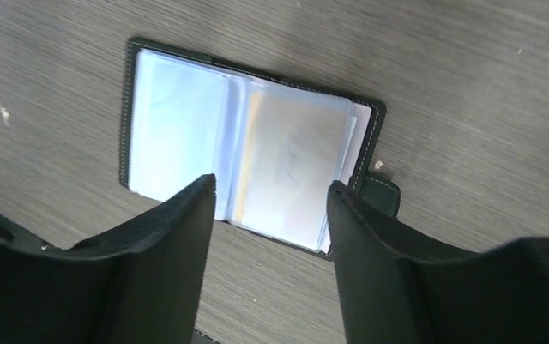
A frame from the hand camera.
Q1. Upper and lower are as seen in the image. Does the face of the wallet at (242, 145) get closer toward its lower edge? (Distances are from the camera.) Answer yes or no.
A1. No

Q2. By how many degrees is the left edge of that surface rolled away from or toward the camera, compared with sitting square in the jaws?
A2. 17° away

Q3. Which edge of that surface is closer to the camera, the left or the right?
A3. Right

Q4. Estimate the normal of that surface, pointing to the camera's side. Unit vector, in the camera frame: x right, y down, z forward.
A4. x=-0.29, y=0.37, z=-0.88

